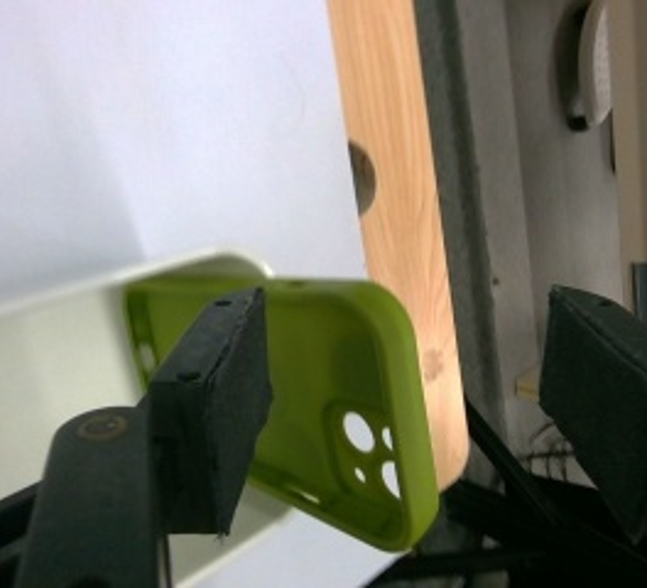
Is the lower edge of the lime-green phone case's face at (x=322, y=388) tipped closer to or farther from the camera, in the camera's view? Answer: farther
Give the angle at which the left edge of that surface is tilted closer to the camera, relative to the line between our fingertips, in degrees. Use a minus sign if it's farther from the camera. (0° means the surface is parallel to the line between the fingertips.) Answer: -44
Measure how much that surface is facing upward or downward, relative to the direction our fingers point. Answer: down by 8 deg
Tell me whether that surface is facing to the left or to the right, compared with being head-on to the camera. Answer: left
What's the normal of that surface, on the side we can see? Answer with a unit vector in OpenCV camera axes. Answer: [-0.74, 0.31, -0.60]
